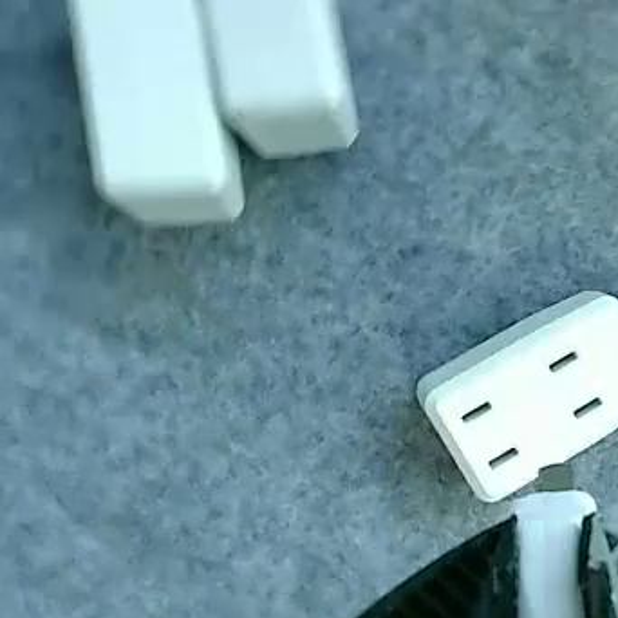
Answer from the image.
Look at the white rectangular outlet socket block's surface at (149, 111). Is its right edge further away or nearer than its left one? nearer
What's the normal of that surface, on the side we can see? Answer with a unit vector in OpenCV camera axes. x=-0.10, y=0.04, z=-0.99
